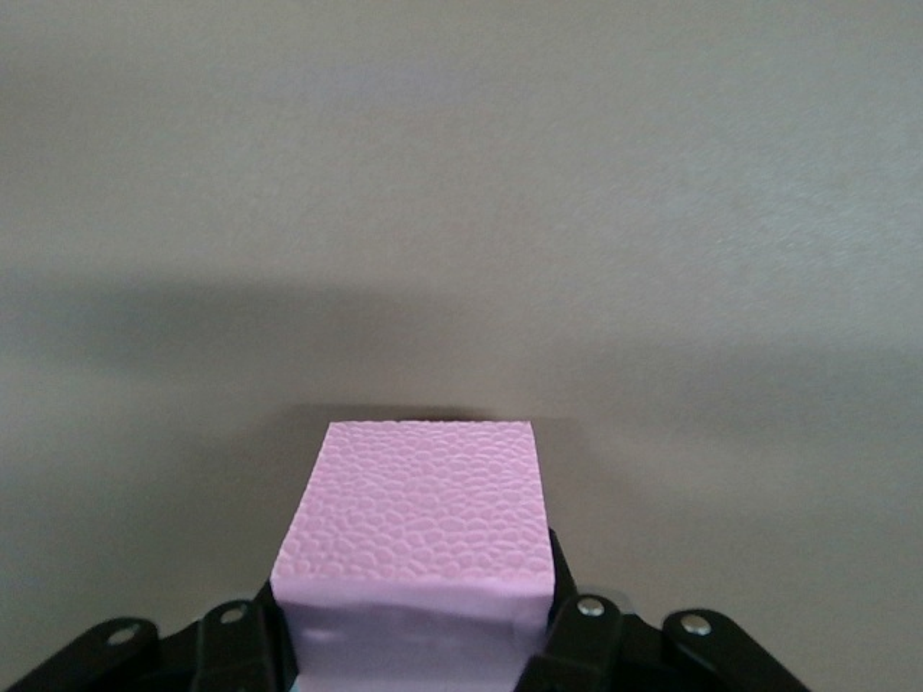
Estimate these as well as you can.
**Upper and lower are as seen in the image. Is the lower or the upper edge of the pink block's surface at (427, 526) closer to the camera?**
the lower edge

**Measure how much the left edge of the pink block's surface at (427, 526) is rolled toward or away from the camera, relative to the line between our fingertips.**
toward the camera by 1 deg

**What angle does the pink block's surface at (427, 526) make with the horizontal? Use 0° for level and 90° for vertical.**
73 deg

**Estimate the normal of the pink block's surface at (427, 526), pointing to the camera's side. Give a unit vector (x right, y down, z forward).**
x=0.00, y=-0.91, z=-0.42

